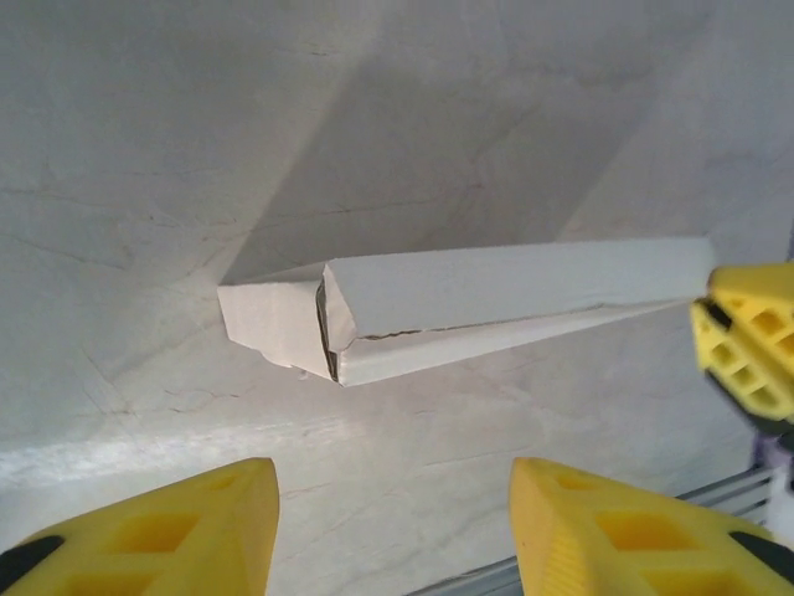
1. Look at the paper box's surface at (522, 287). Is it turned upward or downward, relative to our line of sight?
Upward.
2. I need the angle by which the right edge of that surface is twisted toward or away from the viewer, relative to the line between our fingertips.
28° away from the viewer.
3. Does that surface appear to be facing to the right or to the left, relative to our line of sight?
To the right.
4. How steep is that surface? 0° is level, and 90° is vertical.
27°.
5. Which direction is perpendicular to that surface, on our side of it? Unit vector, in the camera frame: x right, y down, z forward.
[0.48, -0.33, -0.81]
